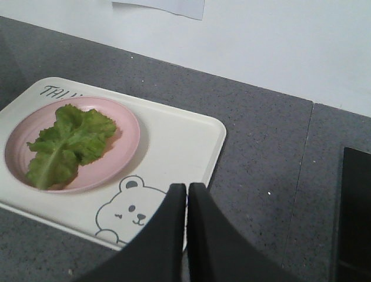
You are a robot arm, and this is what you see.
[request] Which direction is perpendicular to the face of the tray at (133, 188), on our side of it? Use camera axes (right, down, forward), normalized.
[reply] [0.08, -0.64, -0.76]
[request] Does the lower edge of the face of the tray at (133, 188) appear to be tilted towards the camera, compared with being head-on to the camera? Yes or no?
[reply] Yes
